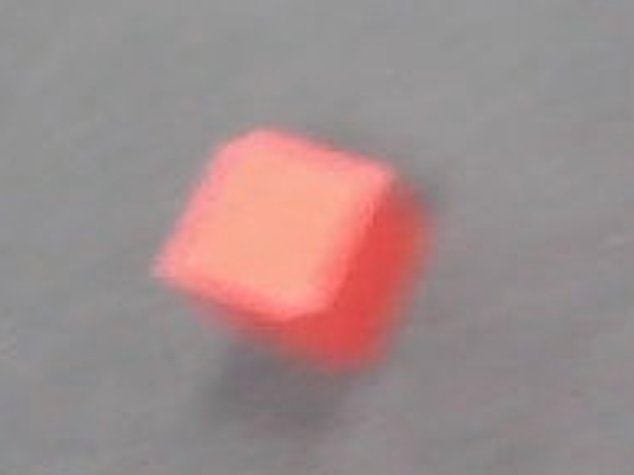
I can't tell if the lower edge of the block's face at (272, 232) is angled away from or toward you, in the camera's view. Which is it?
toward
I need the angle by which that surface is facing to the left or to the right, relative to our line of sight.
left by 20°
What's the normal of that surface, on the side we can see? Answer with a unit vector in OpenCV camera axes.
[-0.29, -0.43, -0.86]
